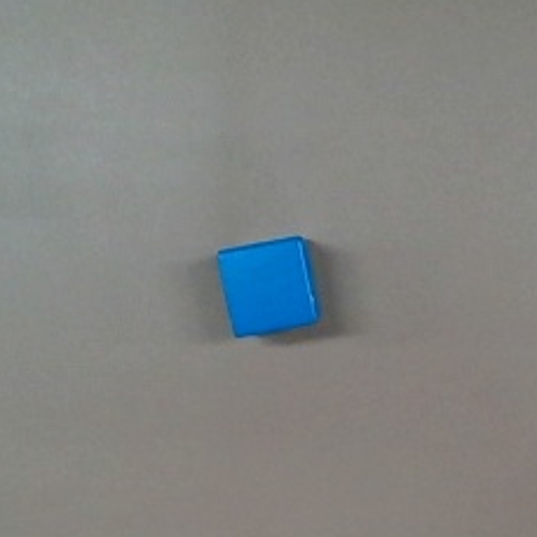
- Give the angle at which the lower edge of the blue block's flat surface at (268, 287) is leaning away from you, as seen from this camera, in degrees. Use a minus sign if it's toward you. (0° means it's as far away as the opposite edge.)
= 1
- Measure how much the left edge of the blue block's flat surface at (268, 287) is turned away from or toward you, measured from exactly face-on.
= 6° away.
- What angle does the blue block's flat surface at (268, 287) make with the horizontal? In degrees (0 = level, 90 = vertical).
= 1°.
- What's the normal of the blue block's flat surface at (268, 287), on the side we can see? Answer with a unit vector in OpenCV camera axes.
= [-0.11, 0.00, -0.99]
